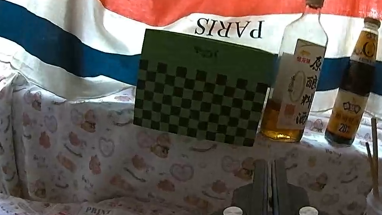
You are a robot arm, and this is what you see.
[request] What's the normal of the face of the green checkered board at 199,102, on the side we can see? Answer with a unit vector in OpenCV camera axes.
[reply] (-0.14, 0.30, -0.94)
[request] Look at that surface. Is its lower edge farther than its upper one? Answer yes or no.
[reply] yes
